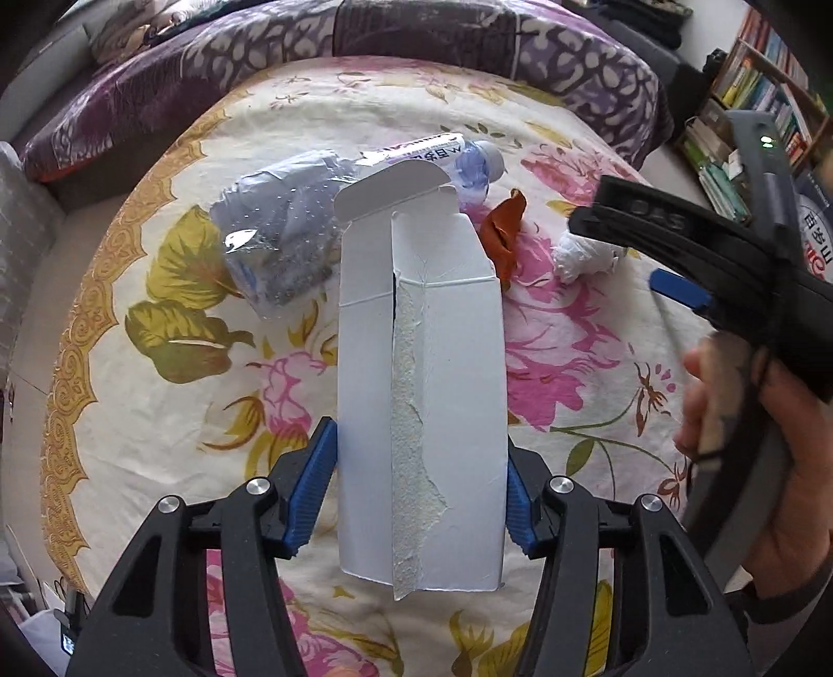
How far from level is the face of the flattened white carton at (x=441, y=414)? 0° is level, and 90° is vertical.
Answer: 14 degrees
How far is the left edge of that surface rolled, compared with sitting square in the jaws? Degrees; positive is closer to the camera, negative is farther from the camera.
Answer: -12
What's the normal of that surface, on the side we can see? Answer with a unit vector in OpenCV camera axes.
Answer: x=-0.17, y=-0.28, z=-0.94
